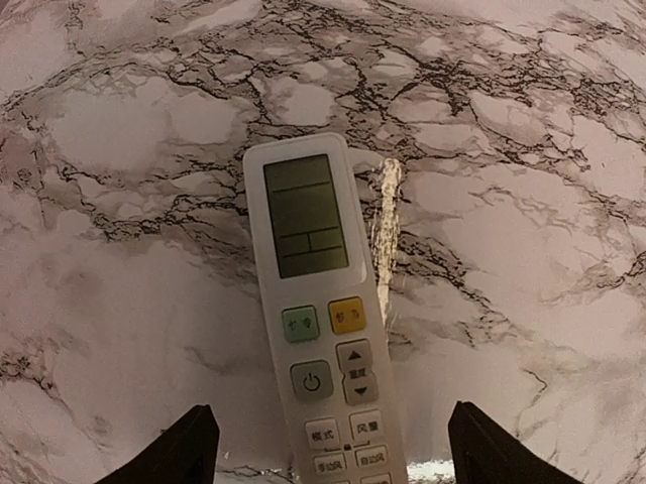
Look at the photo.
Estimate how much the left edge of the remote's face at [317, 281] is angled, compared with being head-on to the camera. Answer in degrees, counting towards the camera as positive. -2
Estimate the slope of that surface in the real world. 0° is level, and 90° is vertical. 0°.
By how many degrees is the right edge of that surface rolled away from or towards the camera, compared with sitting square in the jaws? 1° away.
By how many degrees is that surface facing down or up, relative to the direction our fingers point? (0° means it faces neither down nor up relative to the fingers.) 32° up.
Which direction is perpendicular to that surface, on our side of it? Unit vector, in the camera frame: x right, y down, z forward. x=-0.02, y=-0.15, z=-0.99
